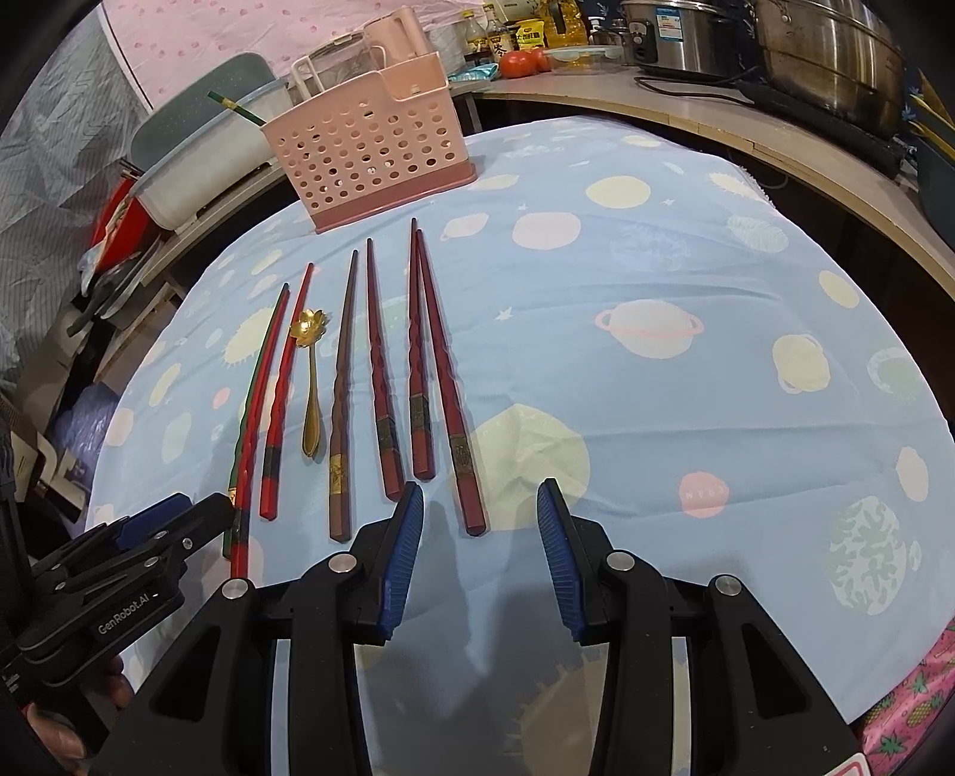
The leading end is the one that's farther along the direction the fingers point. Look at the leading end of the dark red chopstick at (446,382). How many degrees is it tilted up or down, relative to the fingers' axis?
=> 37° up
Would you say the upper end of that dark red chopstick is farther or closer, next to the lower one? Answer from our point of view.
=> farther
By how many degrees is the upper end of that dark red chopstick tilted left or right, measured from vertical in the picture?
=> 11° left
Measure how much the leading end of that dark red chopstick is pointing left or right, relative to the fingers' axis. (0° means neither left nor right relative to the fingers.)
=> 14° left
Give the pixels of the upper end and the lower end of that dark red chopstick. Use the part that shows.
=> (419,229) and (477,535)
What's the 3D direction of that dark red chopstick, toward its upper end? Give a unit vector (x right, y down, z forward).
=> x=-0.19, y=-0.74, z=0.64
